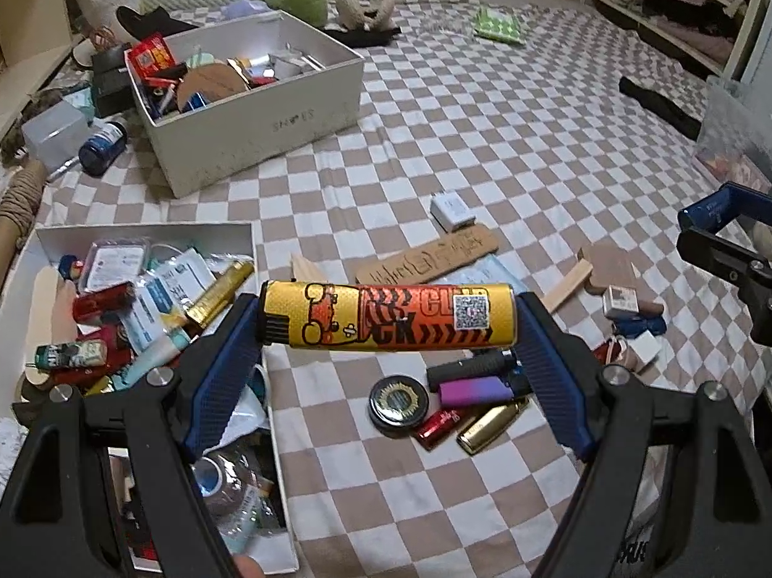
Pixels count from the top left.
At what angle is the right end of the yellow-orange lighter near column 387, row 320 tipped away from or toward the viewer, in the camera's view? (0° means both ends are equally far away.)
away from the viewer by 3°
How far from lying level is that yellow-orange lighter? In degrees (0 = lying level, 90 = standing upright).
4°
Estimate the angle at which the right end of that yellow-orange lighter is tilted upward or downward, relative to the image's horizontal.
0°
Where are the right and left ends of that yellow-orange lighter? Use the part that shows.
column 517, row 314 and column 258, row 315
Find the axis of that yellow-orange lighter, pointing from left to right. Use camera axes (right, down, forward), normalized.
[1.00, 0.00, 0.04]
